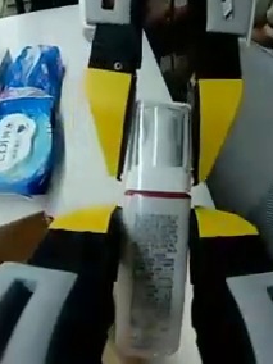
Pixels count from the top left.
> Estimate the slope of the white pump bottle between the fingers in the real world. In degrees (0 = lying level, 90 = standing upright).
15 degrees
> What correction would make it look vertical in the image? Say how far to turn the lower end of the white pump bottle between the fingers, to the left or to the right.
turn it right by 4 degrees
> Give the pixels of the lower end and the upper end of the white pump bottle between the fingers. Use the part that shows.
(145, 357) and (163, 100)
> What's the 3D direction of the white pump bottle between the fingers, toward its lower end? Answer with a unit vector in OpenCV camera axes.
[-0.09, 0.97, -0.23]
